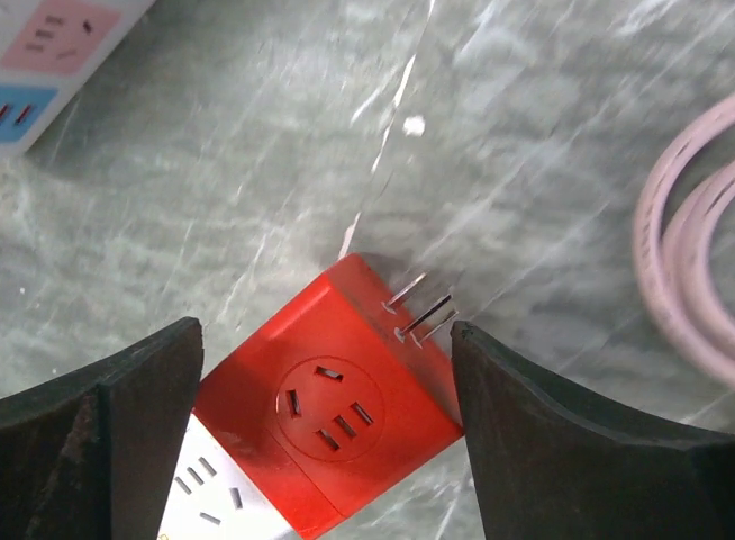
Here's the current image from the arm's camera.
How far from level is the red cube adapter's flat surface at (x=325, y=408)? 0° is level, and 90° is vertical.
7°
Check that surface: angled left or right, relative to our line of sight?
left
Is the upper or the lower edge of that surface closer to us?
upper
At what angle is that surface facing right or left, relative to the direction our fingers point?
left by 13°
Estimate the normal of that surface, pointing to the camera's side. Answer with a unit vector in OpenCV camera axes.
(-0.13, 0.19, -0.97)
